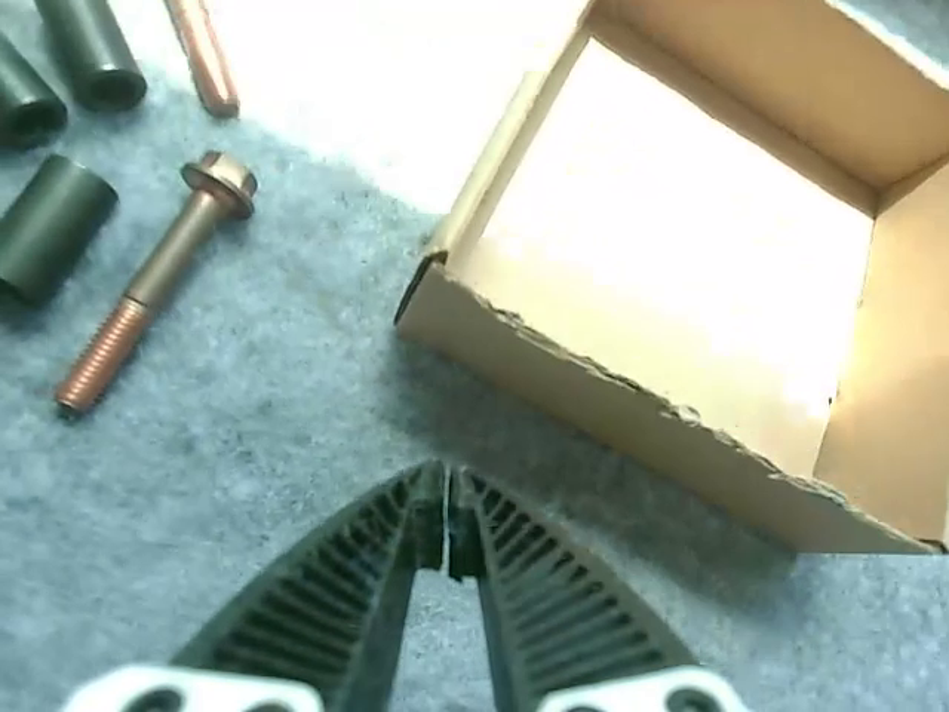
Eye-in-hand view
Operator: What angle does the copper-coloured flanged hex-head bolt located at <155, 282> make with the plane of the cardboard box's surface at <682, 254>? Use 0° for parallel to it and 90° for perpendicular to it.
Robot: 3°
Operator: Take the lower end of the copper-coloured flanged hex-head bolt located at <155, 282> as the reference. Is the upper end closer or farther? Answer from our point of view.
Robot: farther
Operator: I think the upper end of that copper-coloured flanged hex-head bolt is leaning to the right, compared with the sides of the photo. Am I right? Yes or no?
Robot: yes
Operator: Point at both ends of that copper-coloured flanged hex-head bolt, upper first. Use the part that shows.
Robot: <239, 163> and <65, 410>
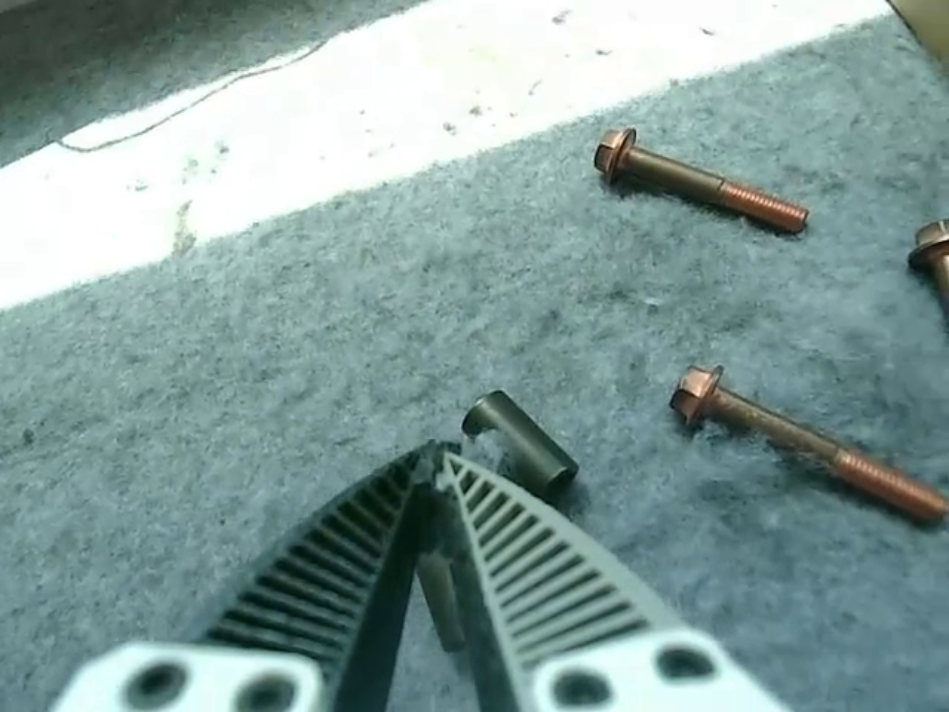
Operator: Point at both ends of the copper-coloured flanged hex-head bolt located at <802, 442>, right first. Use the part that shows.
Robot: <946, 511> and <679, 383>
